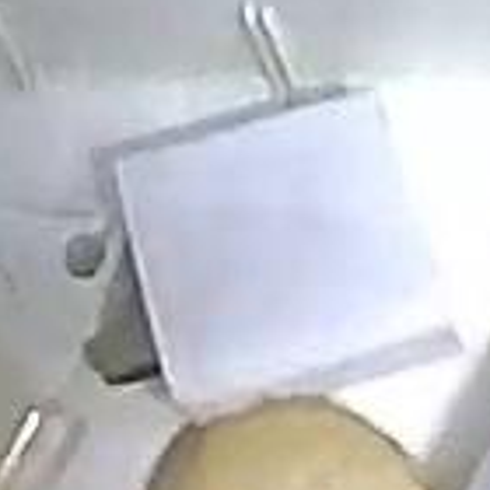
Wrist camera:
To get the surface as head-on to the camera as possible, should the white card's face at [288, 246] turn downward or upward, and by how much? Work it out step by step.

Normal (right, down, forward): (-0.19, -0.26, -0.95)
Result: turn it down by 16°

